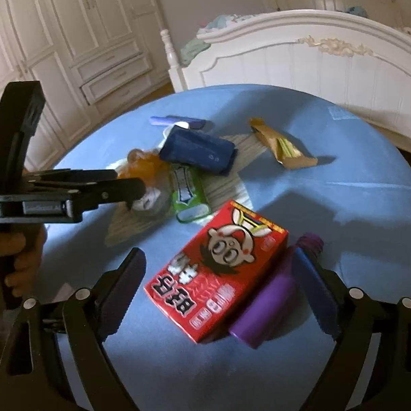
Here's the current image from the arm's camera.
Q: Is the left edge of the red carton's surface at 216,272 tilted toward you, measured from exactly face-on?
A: no
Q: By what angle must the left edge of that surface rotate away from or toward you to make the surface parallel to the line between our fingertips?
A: turn it toward me by 11°
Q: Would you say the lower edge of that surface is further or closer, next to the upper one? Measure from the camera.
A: closer
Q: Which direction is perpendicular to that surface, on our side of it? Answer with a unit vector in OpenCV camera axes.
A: (-0.22, -0.58, -0.79)
